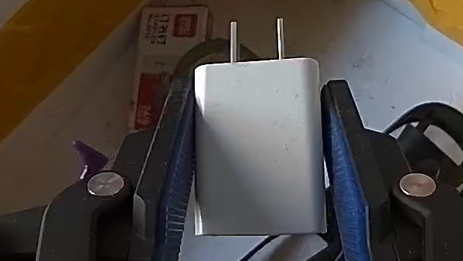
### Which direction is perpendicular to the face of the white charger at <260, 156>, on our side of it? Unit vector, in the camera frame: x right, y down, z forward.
[-0.19, -0.04, -0.98]

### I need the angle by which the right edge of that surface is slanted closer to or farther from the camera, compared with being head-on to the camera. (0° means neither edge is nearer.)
closer by 8°

